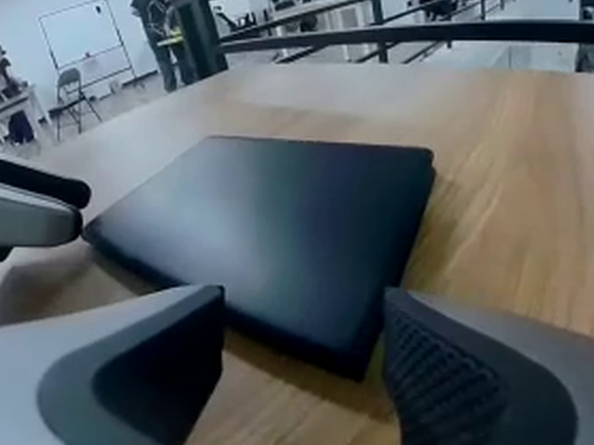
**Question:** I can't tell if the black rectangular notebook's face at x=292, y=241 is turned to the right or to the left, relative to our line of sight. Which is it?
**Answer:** Left.

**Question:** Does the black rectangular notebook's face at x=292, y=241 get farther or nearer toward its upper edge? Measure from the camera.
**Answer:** Farther.

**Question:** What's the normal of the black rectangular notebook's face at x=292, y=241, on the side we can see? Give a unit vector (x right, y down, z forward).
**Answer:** x=-0.23, y=-0.72, z=-0.65

